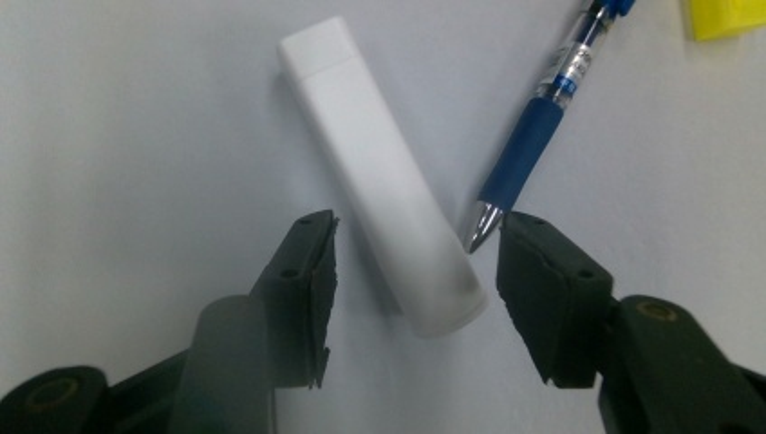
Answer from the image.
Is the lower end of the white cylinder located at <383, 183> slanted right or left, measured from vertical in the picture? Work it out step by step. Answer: Ends: lower <451, 331>; upper <311, 26>
Result: right
